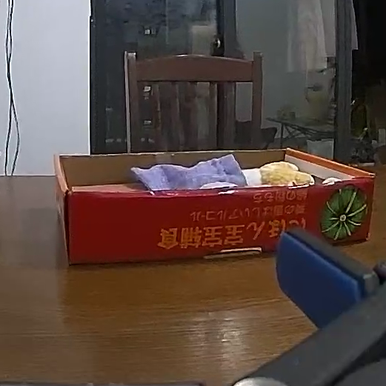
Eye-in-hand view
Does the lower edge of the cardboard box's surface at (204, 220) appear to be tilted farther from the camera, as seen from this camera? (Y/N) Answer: Y
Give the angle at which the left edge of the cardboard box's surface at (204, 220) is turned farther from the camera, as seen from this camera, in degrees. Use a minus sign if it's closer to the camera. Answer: -17
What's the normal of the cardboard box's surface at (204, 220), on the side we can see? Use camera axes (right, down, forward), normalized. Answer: x=0.26, y=0.26, z=-0.93
